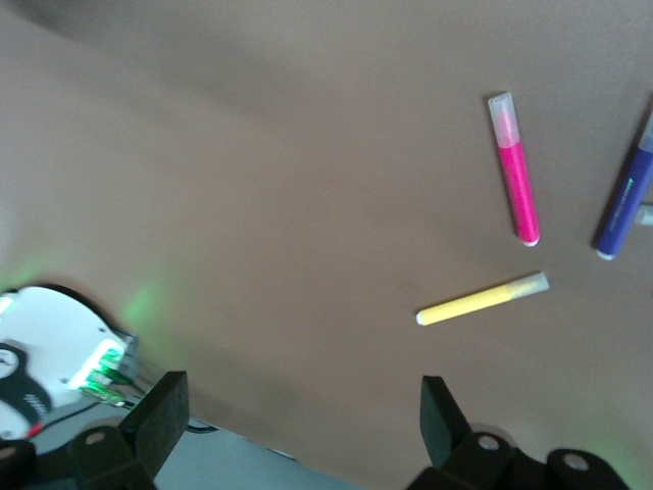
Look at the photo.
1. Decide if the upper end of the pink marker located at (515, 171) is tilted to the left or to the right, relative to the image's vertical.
to the left
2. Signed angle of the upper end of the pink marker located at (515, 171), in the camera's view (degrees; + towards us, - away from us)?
30
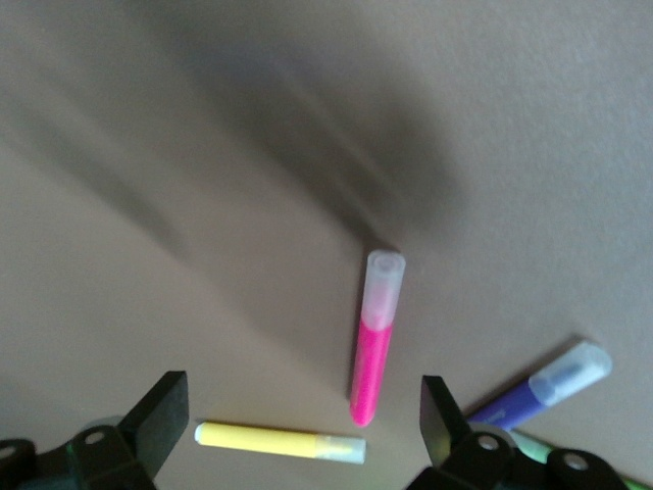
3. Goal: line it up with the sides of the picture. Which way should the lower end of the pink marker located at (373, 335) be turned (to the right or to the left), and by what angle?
turn it 9 deg to the right
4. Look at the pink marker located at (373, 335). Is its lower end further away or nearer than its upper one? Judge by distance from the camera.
further away
